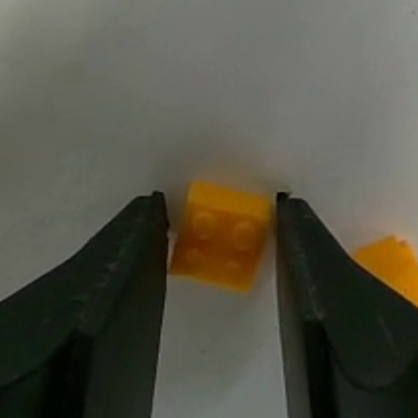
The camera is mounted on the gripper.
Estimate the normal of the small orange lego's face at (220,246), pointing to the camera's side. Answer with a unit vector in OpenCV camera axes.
[-0.02, 0.49, -0.87]
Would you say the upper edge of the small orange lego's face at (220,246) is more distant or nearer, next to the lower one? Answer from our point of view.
Nearer.
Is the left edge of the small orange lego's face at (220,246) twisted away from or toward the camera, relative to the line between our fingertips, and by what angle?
Toward by 2°.
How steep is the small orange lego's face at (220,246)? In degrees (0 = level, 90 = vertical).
6°.
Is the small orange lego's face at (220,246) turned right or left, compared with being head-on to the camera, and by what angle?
0°.
